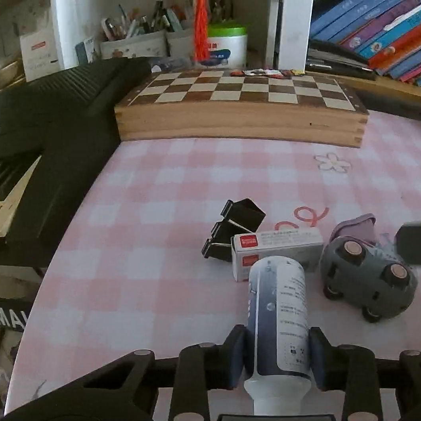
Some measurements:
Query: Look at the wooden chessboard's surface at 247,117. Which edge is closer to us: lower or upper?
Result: the upper edge
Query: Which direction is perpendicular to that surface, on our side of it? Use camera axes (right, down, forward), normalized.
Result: x=-0.14, y=0.58, z=-0.80
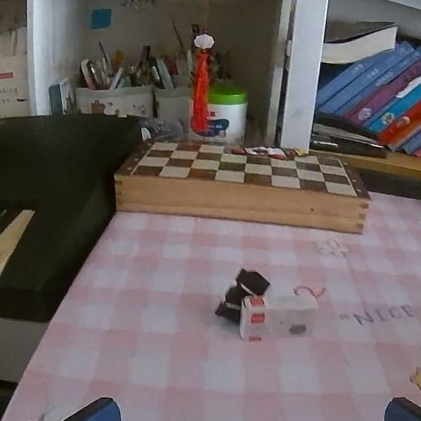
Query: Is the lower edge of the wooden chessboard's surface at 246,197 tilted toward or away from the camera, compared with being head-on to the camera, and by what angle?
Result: away from the camera by 17°
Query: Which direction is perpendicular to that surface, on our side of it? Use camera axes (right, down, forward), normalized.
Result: x=-0.11, y=0.33, z=-0.94
